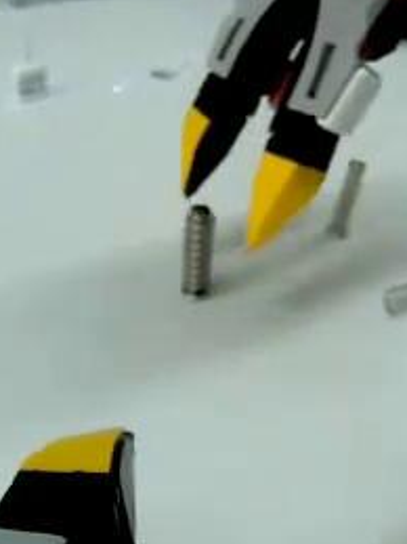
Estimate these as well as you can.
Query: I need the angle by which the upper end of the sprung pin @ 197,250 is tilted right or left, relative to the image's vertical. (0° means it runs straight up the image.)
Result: 4 degrees right
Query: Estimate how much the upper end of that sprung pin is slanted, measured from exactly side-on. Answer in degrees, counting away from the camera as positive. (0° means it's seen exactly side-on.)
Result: -42
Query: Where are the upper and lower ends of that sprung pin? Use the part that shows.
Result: 200,203 and 194,296
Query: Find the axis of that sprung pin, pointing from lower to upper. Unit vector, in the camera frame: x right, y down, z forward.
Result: (0.05, -0.72, -0.69)
